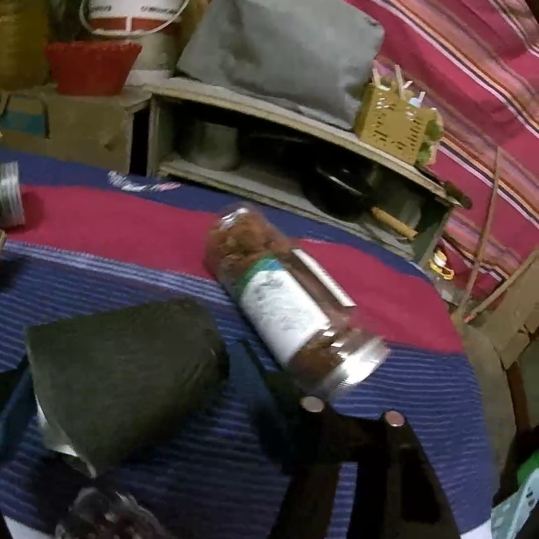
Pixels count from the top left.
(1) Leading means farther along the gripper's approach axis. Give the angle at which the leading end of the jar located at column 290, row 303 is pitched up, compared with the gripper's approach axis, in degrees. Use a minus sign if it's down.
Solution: 27
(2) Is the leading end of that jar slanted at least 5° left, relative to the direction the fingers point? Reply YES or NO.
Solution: YES
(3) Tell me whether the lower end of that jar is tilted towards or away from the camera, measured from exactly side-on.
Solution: towards the camera
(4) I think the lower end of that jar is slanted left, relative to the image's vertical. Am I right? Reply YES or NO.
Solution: NO
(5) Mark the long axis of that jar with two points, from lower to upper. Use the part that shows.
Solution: column 354, row 390 and column 219, row 219
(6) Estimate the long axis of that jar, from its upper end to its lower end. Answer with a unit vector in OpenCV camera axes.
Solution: [0.57, 0.65, -0.50]
